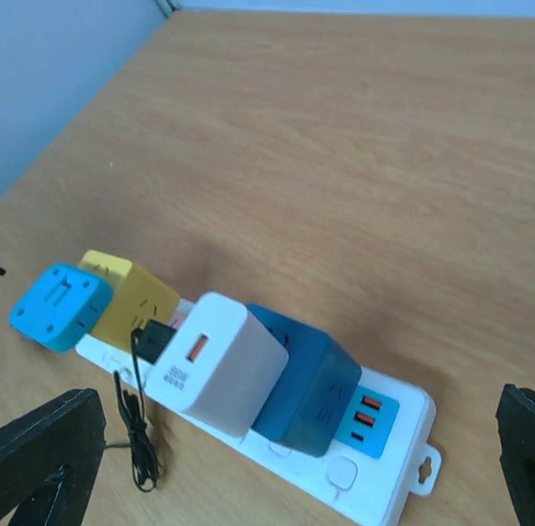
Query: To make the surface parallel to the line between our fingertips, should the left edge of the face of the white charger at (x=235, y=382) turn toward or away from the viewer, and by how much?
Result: turn it 51° away from the viewer
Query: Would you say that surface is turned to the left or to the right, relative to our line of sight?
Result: to the right
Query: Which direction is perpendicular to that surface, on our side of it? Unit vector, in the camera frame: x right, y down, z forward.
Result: x=0.73, y=0.24, z=-0.64
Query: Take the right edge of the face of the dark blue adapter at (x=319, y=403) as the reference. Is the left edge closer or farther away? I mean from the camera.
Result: closer
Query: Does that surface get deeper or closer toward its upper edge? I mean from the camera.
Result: closer
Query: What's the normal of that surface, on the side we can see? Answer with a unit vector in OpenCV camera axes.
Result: x=0.76, y=0.20, z=-0.61
